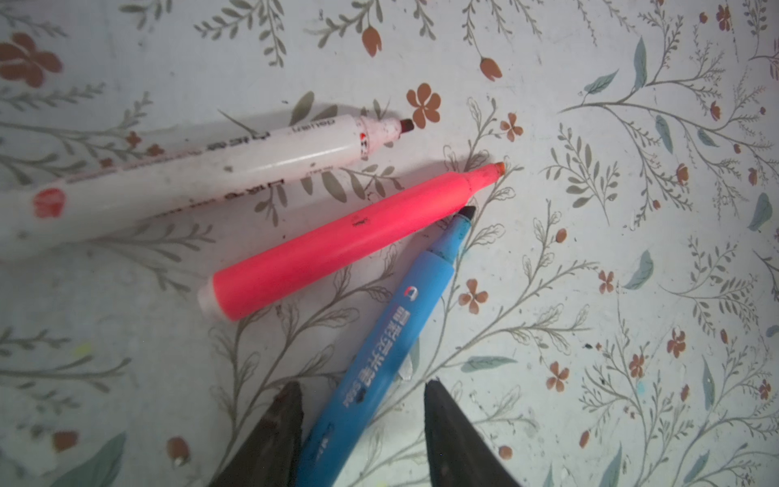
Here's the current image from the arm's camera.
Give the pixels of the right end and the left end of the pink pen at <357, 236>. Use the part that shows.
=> <504, 164> and <203, 311>
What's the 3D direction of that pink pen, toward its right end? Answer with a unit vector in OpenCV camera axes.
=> x=0.85, y=-0.41, z=0.33
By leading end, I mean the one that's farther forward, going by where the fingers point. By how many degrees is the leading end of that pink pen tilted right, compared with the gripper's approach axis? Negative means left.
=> 65
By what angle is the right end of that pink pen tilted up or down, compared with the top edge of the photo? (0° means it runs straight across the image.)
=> Up by 26 degrees.
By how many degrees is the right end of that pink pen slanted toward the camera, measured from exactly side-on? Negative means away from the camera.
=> -19
